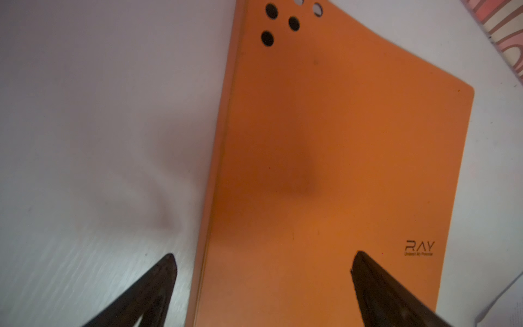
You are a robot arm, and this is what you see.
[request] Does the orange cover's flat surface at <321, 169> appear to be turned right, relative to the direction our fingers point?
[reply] Yep
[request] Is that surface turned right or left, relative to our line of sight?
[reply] Right
